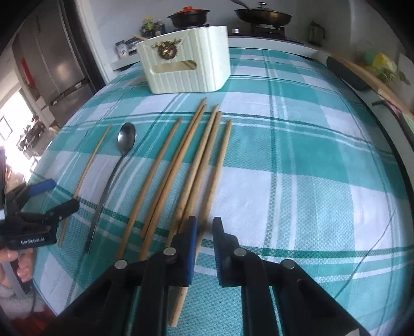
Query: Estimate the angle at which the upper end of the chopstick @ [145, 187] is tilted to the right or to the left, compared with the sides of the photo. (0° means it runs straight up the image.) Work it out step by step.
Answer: Ends: upper [181, 117]; lower [118, 260]
Result: 24° to the right.
